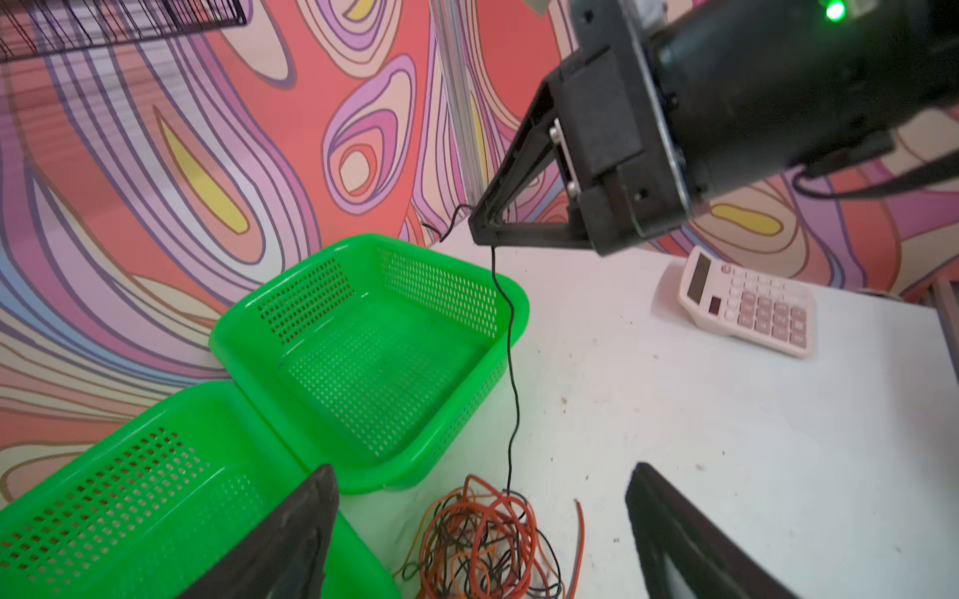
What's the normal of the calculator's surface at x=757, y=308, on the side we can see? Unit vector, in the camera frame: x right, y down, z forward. [-0.07, -0.70, -0.71]
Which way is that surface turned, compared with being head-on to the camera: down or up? up
